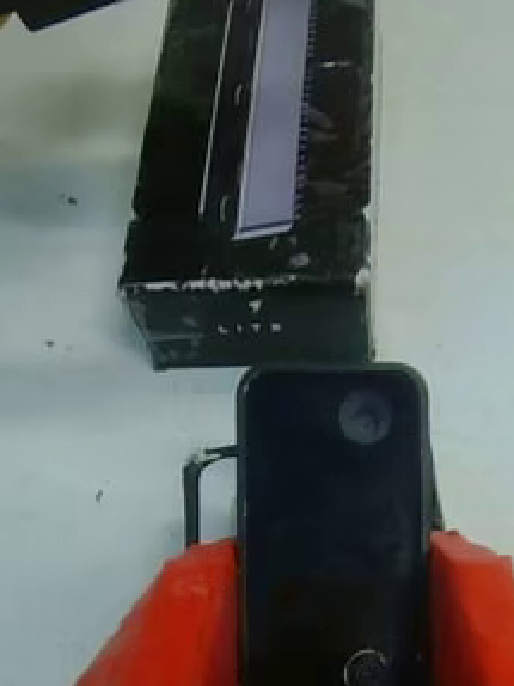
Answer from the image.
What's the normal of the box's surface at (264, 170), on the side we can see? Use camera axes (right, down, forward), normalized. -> x=-0.18, y=-0.66, z=-0.73
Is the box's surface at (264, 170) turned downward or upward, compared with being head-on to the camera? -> up
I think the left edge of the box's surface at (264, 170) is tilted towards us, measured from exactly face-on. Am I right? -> no
